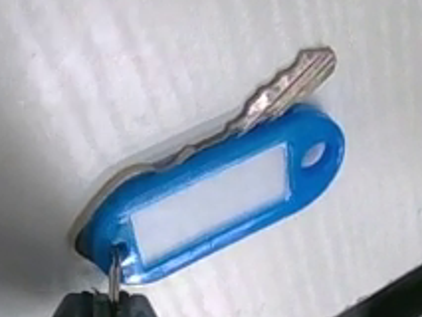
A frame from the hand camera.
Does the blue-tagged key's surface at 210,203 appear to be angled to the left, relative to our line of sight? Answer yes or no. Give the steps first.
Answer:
Normal (right, down, forward): (0.50, 0.60, -0.63)
Result: No.
